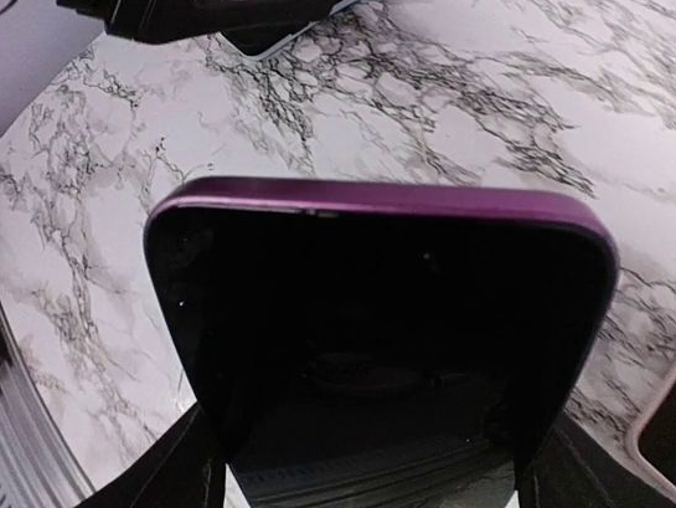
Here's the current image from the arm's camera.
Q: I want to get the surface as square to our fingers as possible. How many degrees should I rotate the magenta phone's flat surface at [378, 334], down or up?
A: turn it down by 2°
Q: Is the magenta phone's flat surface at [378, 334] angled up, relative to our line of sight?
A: no
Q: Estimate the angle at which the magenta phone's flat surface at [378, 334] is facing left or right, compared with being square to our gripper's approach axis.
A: left by 5°
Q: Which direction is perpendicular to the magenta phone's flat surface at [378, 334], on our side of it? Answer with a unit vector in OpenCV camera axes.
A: x=-0.13, y=0.50, z=-0.86
